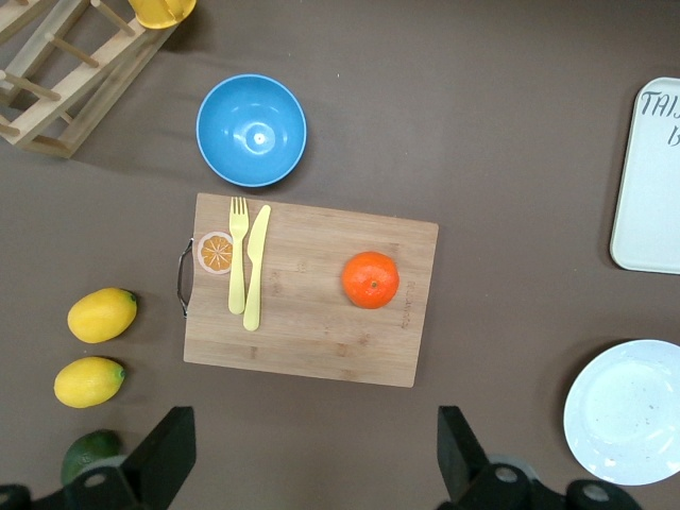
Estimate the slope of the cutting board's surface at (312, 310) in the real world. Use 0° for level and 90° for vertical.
1 degree
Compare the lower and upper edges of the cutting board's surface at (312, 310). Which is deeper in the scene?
the lower edge
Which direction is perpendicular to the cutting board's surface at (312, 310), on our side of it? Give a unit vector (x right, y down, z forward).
x=0.02, y=0.12, z=-0.99
